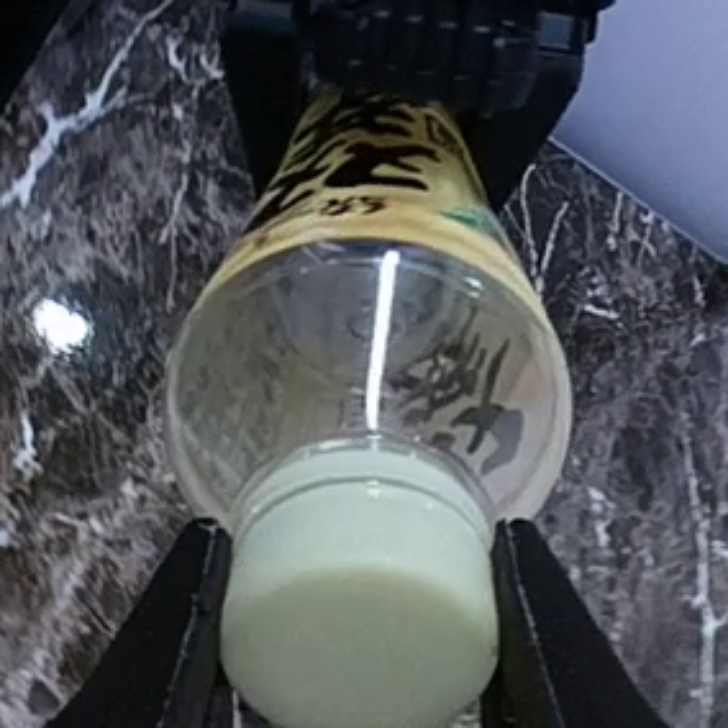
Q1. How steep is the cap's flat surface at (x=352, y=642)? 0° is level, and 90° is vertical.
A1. 47 deg.

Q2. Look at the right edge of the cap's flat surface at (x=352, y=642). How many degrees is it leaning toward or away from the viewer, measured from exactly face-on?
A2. 0 deg.

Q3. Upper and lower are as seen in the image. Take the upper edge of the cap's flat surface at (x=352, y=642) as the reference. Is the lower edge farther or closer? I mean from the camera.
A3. Farther.

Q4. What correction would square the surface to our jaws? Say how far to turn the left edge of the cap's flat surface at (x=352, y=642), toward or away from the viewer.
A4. Turn it away from the viewer by 1 deg.

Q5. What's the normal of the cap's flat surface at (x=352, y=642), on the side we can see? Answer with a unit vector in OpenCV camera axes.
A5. [0.01, 0.30, -0.95]

